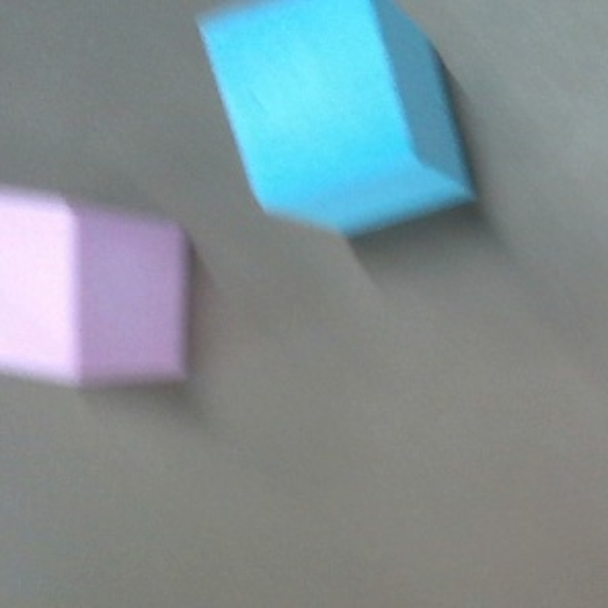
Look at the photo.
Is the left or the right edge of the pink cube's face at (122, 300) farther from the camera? right
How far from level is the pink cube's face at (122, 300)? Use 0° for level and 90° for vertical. 89°
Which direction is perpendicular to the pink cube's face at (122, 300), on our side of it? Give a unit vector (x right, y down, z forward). (0.86, 0.10, -0.50)
